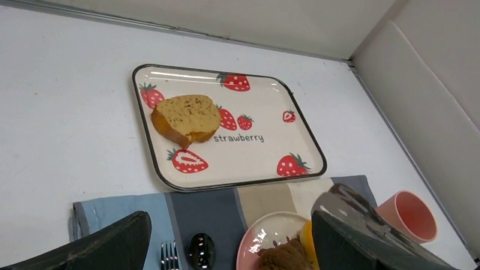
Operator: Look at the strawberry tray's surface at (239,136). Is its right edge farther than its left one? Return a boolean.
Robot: True
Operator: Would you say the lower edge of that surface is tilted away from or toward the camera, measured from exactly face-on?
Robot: Toward the camera
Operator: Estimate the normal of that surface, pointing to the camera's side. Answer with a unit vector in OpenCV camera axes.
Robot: x=0.41, y=-0.61, z=-0.68
